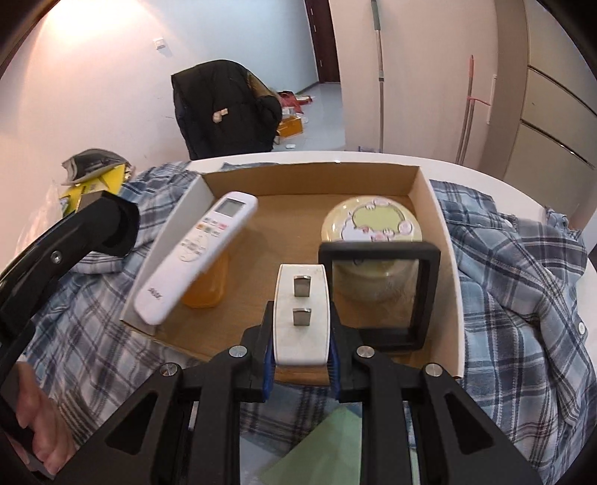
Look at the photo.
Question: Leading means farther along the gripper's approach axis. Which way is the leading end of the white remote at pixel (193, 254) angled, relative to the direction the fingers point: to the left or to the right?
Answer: Right.

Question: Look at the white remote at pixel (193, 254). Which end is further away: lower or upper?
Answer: Upper.

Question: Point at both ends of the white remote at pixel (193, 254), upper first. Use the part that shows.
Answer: (251, 193) and (142, 319)

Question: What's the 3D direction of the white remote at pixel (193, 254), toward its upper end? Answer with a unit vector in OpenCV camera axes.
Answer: x=0.50, y=-0.70, z=0.51

